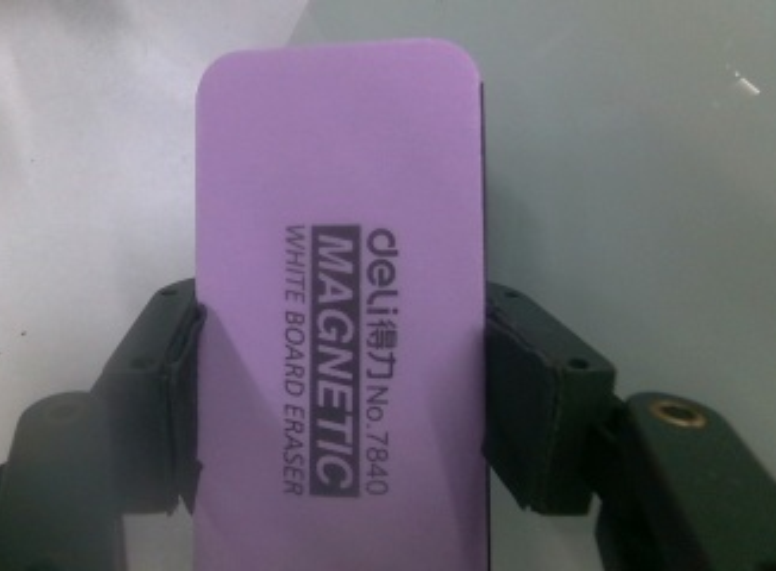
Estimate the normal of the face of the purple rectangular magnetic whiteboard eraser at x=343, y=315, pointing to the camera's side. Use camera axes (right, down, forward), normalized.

x=0.10, y=-0.03, z=-0.99

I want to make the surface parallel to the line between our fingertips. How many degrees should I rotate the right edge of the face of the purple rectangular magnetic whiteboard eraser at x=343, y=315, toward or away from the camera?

Turn it away from the camera by 6 degrees

